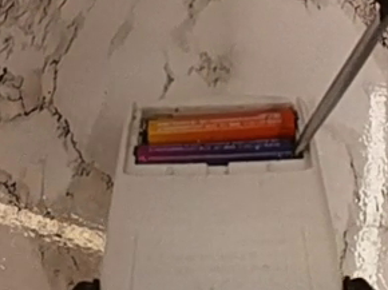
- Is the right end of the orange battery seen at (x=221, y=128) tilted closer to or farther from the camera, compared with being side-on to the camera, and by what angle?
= 0 degrees
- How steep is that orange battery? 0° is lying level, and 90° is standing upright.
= 4 degrees
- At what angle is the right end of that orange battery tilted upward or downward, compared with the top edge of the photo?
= 5 degrees up
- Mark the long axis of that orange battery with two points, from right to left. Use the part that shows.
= (x=295, y=121) and (x=146, y=133)
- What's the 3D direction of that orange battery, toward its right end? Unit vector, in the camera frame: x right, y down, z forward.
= [1.00, -0.07, -0.06]
